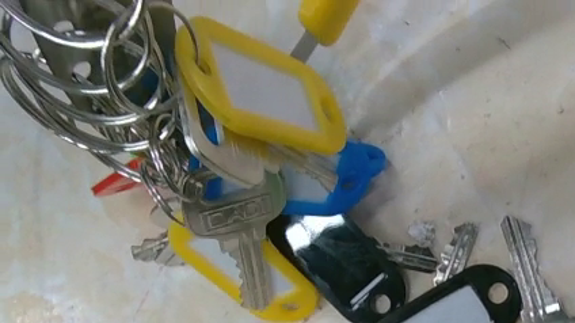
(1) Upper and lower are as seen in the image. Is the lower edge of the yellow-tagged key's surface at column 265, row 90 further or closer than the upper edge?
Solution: closer
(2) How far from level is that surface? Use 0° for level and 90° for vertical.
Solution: 67 degrees
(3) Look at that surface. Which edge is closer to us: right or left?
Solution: left
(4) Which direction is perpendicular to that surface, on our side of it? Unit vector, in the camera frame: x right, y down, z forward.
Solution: (0.66, -0.48, -0.58)
